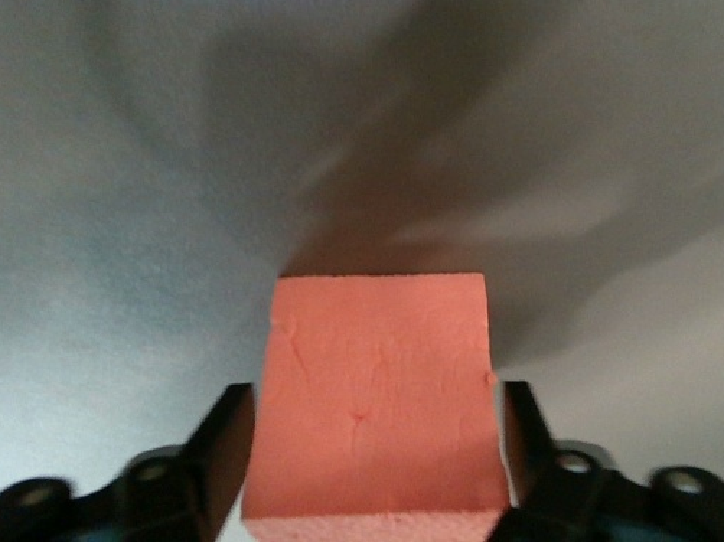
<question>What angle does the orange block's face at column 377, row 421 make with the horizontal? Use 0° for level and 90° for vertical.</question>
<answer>82 deg.</answer>
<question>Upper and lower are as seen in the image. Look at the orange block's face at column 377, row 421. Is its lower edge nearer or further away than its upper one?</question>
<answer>Nearer.</answer>
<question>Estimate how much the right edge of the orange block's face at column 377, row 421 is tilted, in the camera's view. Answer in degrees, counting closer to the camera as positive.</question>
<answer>3</answer>
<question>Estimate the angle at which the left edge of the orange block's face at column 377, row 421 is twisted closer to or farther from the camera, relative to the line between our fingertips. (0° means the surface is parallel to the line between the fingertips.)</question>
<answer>0 deg.</answer>
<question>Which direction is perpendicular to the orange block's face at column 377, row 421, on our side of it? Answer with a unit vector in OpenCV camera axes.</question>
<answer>(-0.07, -0.54, -0.84)</answer>
